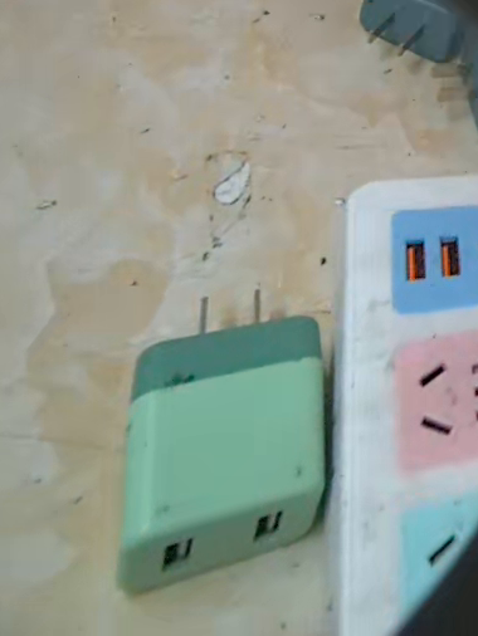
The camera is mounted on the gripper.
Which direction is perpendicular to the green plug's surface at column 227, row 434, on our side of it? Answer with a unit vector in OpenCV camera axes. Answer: x=0.05, y=-0.52, z=-0.85
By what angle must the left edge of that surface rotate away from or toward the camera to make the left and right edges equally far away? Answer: turn it 3 degrees away from the camera
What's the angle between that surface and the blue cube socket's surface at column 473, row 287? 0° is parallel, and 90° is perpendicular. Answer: 3 degrees
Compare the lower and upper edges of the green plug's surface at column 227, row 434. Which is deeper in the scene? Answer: the upper edge
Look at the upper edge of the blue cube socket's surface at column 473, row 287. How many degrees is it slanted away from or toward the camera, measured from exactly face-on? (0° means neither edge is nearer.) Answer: 35 degrees away from the camera
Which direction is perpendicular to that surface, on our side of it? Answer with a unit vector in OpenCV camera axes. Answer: x=0.03, y=-0.56, z=-0.83
